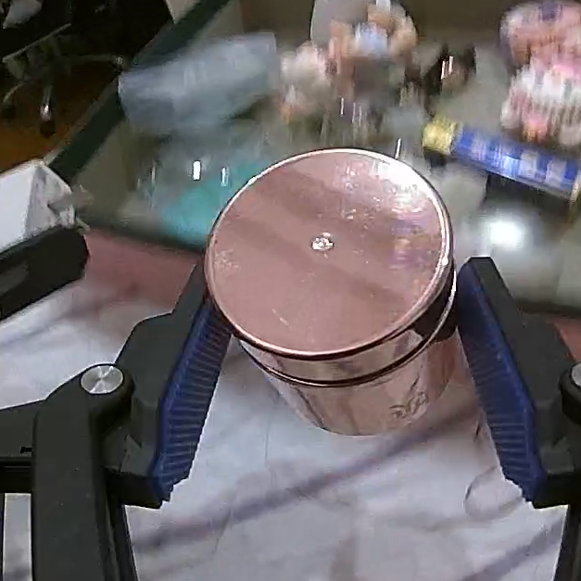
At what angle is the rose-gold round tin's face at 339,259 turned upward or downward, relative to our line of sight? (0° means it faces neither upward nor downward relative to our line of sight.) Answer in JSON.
{"direction": "up", "degrees": 25}

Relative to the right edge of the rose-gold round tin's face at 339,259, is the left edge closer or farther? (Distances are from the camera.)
Farther.

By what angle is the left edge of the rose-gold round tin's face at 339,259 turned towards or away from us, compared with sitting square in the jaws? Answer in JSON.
{"direction": "away", "degrees": 11}

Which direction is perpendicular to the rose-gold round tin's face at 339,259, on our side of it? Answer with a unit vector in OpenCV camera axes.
(-0.27, -0.37, -0.89)

